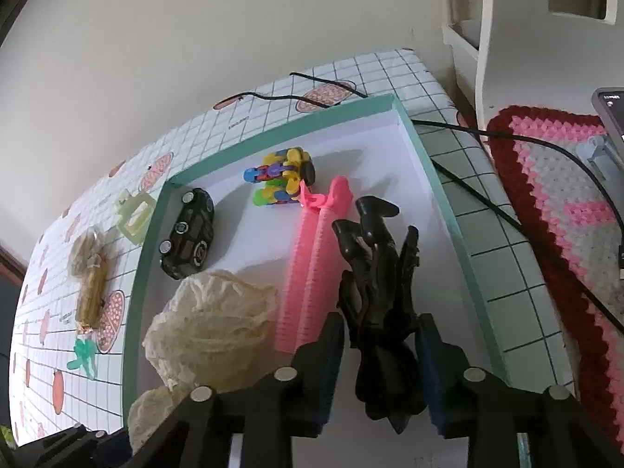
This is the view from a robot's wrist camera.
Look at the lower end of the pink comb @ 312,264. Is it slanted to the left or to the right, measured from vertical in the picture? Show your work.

Ends: lower 298,355; upper 330,172
Result: left

